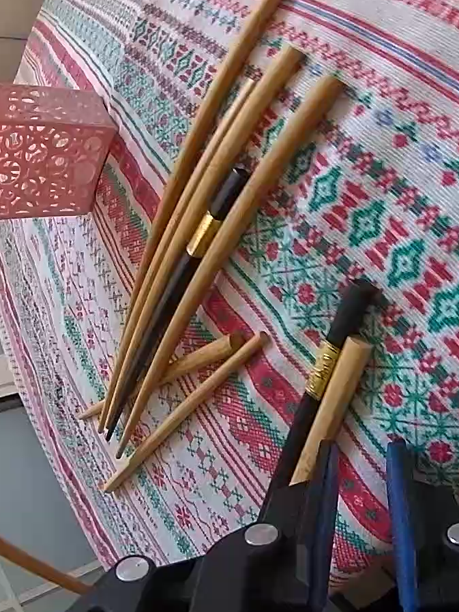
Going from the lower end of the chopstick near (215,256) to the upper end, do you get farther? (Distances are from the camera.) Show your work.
Ends: upper (338,78); lower (121,451)
Axis, lower to upper (right, down, forward): [0.43, -0.68, -0.59]
Result: no
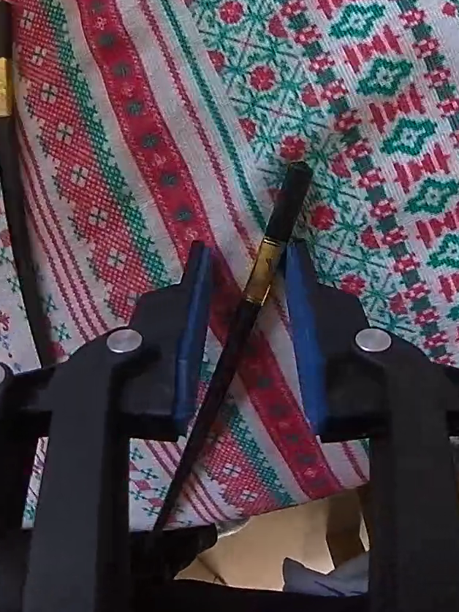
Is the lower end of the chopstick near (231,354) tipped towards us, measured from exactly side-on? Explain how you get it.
Ends: lower (154,537); upper (302,162)
Axis, upper to lower (right, down, forward): [-0.30, 0.84, 0.45]
Result: no
